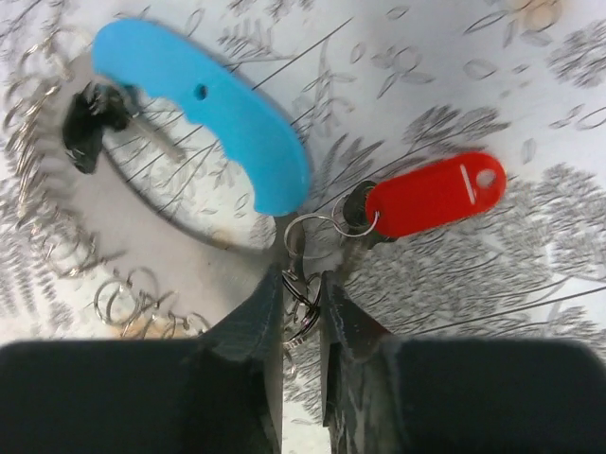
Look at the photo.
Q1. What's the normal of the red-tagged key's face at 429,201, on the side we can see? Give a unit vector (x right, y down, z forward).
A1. x=-0.31, y=0.20, z=-0.93

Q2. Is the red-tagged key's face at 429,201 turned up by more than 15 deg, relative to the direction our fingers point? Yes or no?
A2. Yes

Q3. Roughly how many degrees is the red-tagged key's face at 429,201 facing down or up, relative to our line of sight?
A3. 8 deg down

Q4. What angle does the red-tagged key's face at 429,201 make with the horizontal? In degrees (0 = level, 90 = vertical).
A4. 2 deg

